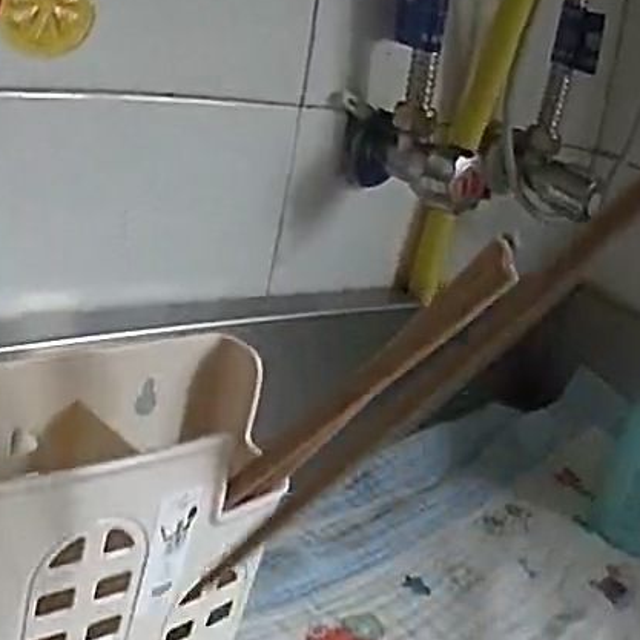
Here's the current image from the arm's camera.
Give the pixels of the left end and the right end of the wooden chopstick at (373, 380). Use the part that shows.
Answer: (227, 507) and (515, 251)
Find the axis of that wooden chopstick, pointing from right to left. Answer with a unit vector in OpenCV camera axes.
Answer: x=-0.66, y=0.64, z=0.40
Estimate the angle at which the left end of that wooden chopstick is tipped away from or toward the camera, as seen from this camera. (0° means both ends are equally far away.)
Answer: away by 25°
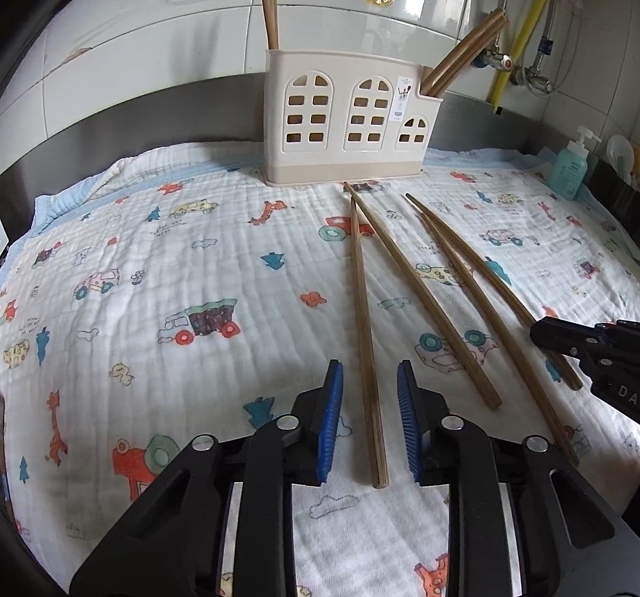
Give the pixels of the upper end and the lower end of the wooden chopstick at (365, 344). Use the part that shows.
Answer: (352, 198) and (380, 488)
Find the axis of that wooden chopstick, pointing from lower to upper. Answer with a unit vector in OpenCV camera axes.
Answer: x=0.02, y=-0.76, z=0.64
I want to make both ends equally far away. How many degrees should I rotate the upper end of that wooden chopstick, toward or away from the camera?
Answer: turn it toward the camera by 41°
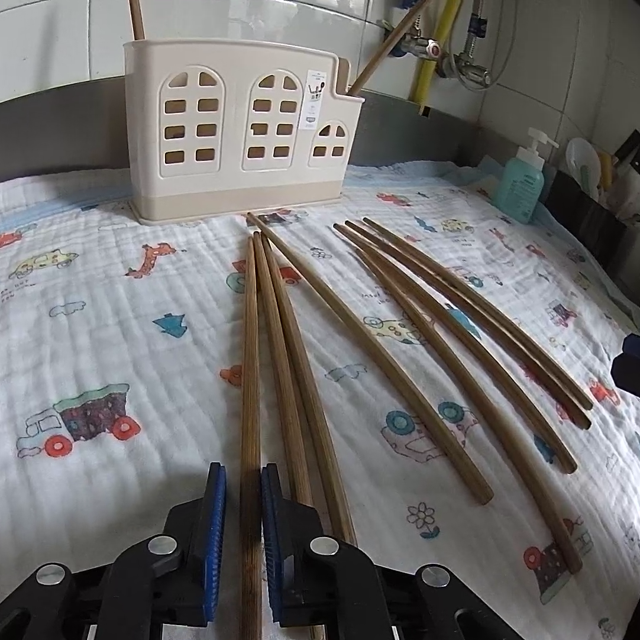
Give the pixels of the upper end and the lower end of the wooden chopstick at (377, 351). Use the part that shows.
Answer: (248, 213) and (487, 502)
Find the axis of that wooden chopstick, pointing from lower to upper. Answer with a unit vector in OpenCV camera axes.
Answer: x=-0.53, y=-0.64, z=0.55
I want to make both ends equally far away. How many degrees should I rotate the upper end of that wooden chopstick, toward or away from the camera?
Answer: turn it toward the camera by 32°
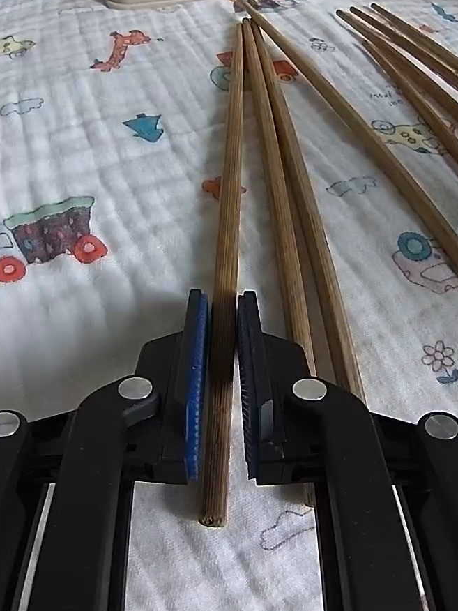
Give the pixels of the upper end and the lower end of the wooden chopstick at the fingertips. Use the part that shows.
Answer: (239, 26) and (211, 526)
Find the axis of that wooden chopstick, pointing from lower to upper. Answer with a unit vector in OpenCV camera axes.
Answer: x=0.04, y=-0.91, z=0.41
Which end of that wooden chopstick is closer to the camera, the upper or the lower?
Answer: lower
